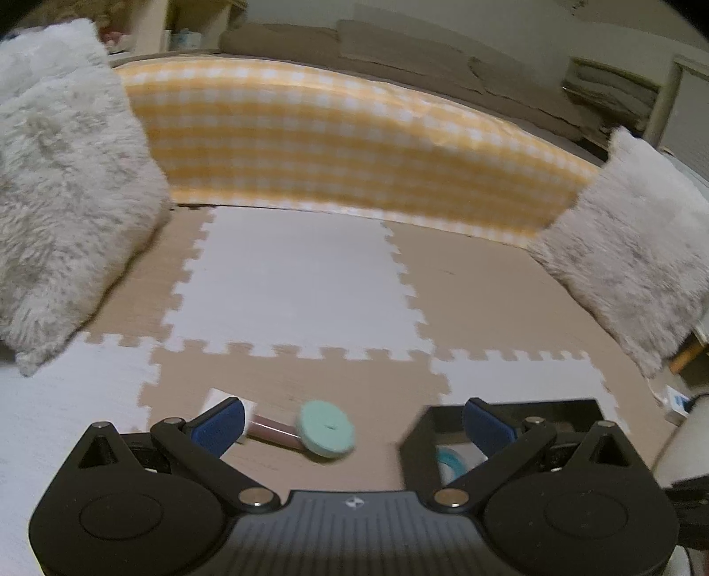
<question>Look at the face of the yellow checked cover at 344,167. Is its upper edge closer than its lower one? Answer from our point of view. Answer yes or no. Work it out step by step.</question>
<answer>Normal (right, down, forward): x=0.05, y=0.81, z=-0.58
Result: Yes</answer>
